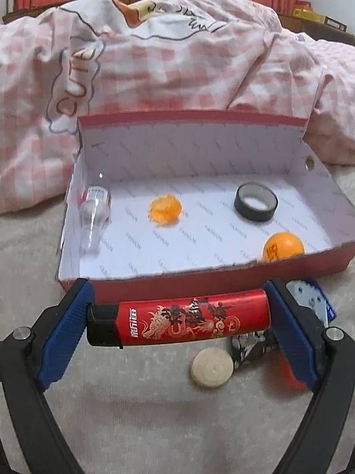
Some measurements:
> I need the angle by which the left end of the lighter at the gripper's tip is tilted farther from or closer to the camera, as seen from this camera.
0 degrees
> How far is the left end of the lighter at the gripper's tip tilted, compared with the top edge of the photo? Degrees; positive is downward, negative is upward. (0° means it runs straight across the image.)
7
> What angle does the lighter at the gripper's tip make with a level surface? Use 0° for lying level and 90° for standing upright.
6 degrees
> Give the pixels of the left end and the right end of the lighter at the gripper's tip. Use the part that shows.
column 86, row 328 and column 270, row 305
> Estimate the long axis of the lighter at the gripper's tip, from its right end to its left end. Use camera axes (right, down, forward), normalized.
(-0.99, 0.12, -0.04)
